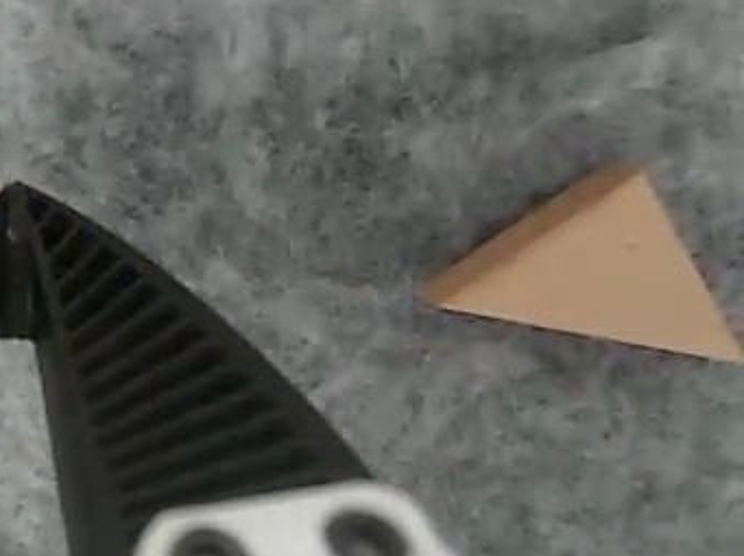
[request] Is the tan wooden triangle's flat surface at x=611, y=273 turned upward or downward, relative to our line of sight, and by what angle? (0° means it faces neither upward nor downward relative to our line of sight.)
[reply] downward by 19°
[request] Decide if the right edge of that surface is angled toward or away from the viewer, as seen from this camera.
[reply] away from the viewer
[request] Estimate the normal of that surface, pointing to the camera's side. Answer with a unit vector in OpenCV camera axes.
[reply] [0.32, 0.31, -0.90]
